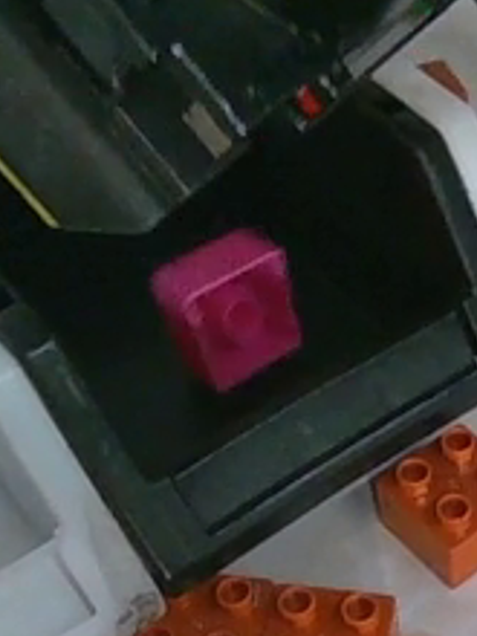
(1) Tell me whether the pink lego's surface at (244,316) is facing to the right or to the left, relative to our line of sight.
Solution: right
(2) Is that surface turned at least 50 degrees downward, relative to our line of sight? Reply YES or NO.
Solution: NO
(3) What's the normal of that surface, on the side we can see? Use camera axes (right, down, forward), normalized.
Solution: x=0.34, y=0.42, z=-0.84
